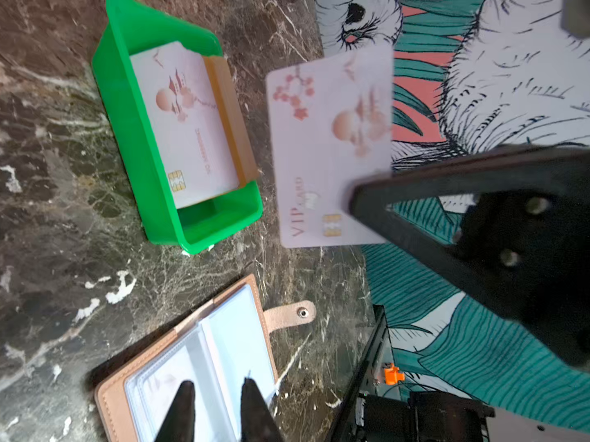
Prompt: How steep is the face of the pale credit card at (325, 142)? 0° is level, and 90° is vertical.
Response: 71 deg

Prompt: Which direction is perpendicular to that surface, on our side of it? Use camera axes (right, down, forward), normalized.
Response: x=-0.03, y=0.28, z=-0.96

